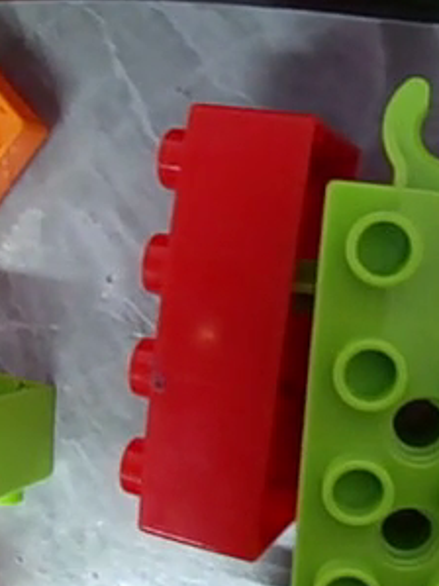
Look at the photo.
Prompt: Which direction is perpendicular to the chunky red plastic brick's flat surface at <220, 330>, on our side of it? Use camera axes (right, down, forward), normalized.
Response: x=-0.34, y=0.04, z=-0.94

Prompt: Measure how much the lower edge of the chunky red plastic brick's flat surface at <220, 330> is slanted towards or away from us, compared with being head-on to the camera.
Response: Away from us by 5 degrees

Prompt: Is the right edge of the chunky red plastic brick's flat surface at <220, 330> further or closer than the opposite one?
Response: Closer

